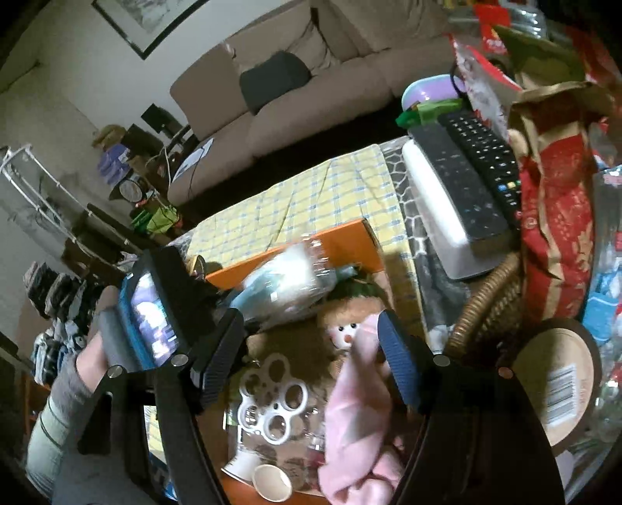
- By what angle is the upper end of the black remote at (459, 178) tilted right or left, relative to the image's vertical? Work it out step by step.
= Ends: upper (418, 122); lower (493, 239)
Result: 33° left
